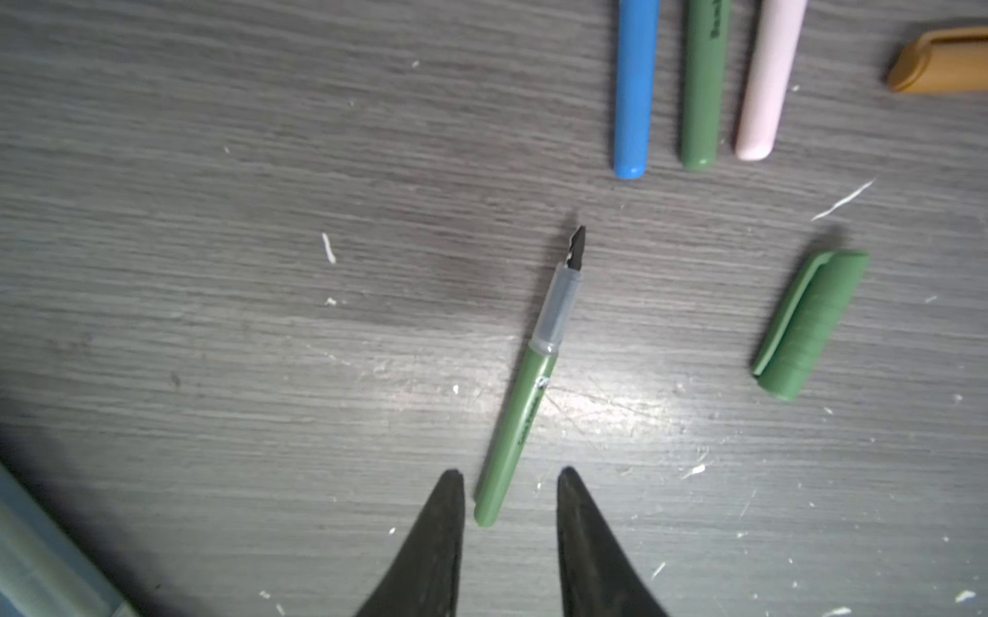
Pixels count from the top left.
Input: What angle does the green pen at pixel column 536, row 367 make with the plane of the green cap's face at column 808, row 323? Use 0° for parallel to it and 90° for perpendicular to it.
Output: 2 deg
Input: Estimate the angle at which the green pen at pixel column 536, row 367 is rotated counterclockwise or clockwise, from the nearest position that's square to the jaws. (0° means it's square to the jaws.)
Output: 17 deg clockwise
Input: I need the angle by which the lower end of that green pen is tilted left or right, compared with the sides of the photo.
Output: 19 deg left
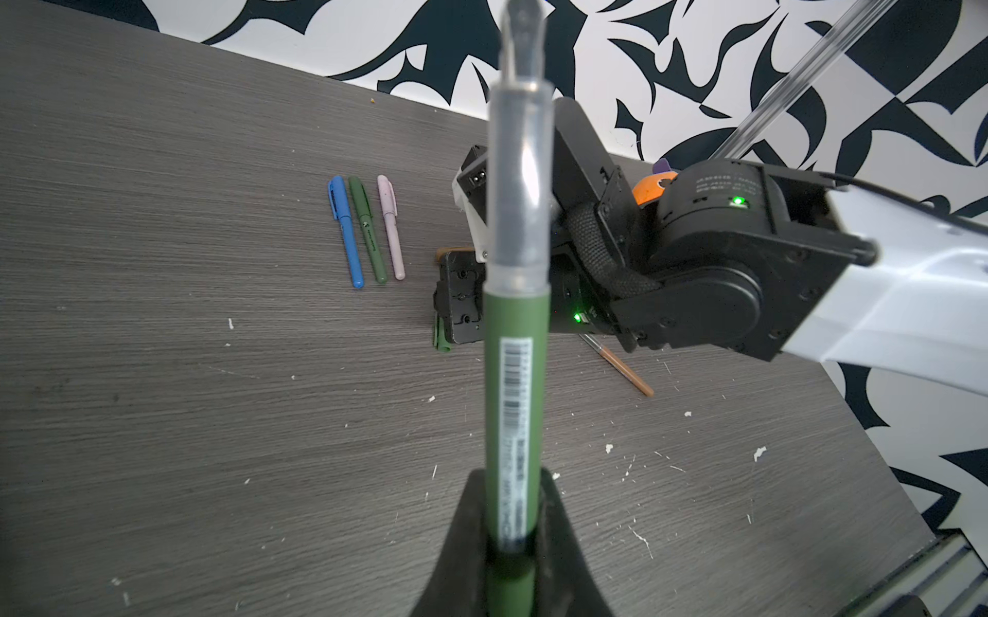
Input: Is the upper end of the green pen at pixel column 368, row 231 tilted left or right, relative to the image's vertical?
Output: Left
